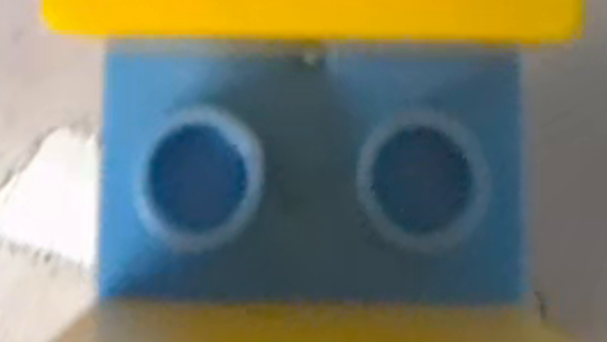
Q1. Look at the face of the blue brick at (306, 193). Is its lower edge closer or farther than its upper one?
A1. farther

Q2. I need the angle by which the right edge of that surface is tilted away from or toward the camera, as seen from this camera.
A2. 1 degree away

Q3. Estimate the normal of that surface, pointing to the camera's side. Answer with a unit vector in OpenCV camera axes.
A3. [0.01, 0.20, -0.98]

